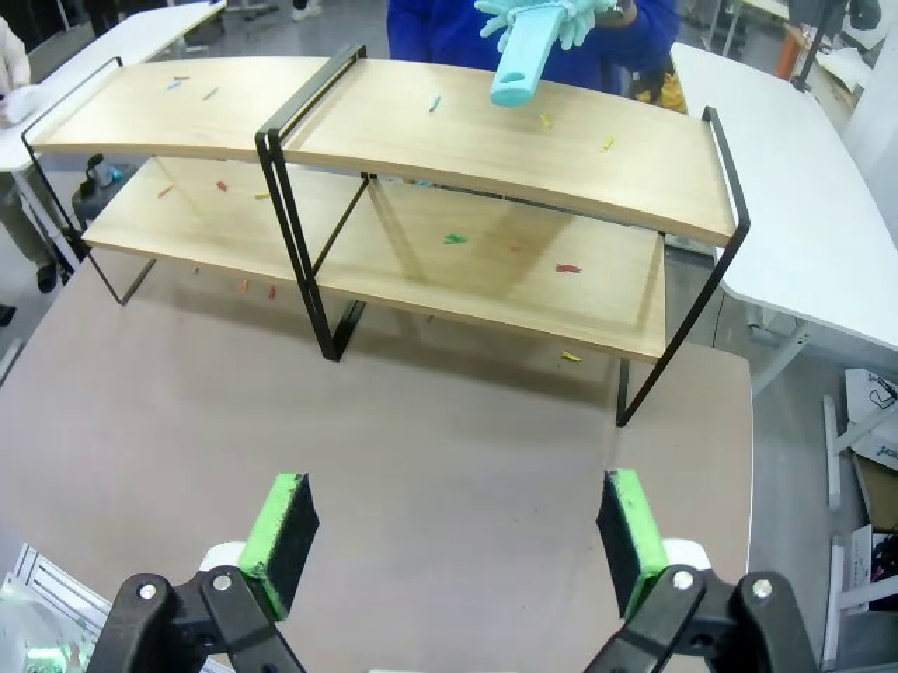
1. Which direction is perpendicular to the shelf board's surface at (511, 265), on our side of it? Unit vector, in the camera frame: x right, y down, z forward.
x=0.01, y=-0.56, z=-0.83
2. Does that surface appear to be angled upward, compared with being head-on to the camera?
yes
